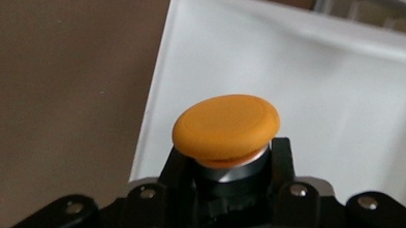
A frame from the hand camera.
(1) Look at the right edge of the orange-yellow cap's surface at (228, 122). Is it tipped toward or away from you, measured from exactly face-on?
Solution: Toward.
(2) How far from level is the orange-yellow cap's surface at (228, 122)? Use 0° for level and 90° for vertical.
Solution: 88°.
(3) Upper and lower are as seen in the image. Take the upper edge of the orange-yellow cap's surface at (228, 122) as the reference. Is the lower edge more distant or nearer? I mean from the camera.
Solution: Nearer.
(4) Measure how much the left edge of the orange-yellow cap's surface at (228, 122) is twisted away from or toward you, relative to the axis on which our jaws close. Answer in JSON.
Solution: {"direction": "away", "degrees": 2}
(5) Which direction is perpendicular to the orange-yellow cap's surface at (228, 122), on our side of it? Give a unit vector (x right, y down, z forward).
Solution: [-0.11, -0.82, -0.56]
